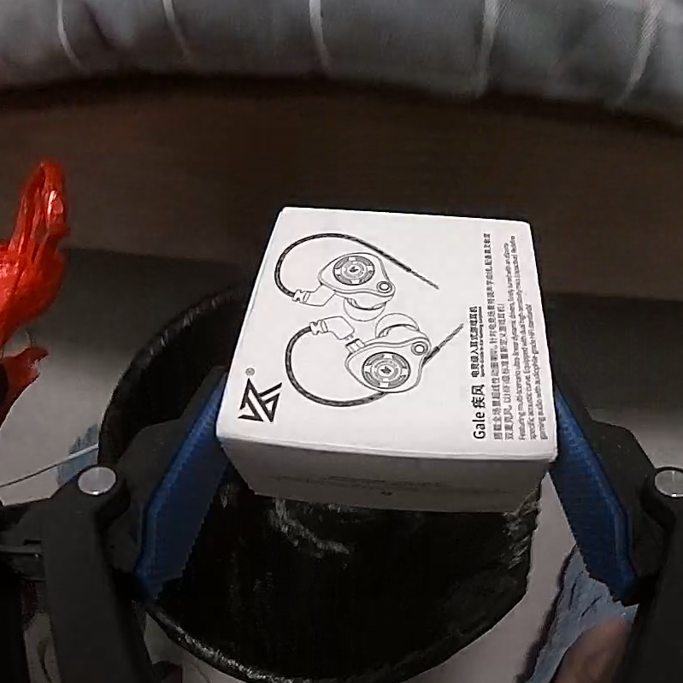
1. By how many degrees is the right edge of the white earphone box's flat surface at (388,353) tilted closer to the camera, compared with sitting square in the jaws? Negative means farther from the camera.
0
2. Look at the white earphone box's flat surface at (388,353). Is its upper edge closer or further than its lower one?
further
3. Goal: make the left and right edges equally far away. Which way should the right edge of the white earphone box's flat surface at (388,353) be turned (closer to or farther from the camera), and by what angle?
0°
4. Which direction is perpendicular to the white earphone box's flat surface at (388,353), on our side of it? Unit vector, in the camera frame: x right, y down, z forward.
(-0.07, -0.55, -0.83)
